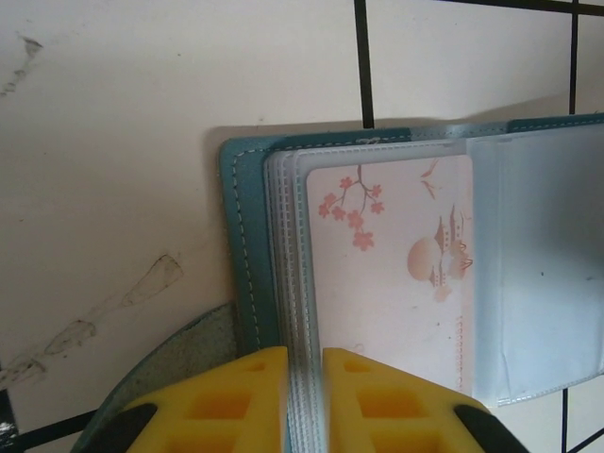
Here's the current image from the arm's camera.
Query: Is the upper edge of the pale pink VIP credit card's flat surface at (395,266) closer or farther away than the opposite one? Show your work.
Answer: Normal (right, down, forward): (0.41, 0.12, -0.91)
Result: closer
